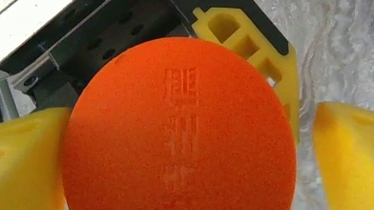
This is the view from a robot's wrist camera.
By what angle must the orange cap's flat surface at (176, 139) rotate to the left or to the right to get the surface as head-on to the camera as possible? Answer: Turn it to the right by 2 deg.
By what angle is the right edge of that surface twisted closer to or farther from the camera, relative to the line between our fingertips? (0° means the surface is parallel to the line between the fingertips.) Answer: 0 deg.
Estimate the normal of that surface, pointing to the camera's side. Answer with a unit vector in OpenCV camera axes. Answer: x=-0.02, y=-0.05, z=-1.00
